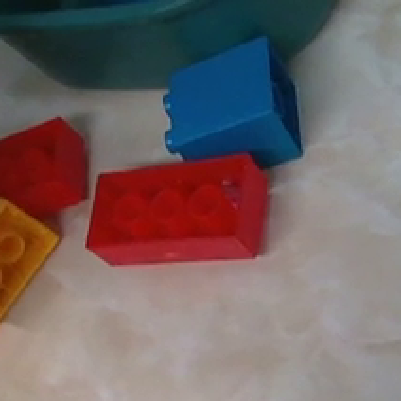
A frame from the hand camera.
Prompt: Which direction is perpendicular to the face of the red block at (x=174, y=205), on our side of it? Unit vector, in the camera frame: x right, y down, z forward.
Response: [-0.43, -0.37, -0.82]

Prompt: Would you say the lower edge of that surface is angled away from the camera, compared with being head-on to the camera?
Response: Nope

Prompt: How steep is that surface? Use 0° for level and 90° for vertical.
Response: 4°

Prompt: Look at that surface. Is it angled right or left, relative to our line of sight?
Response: Left

